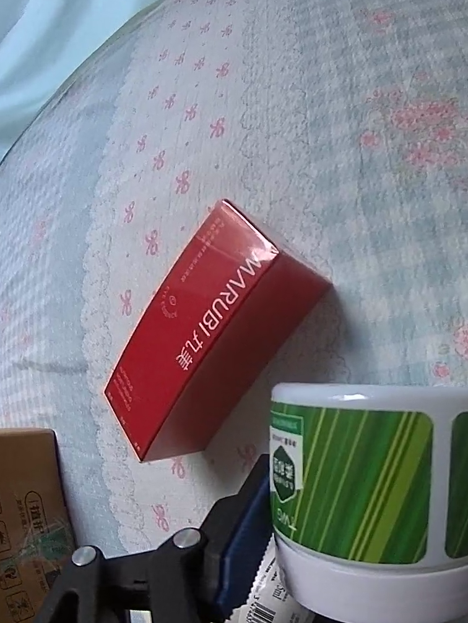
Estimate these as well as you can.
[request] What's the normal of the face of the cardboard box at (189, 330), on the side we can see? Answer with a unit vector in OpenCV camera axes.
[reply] [-0.61, -0.17, -0.77]
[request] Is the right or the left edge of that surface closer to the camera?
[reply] The right edge.
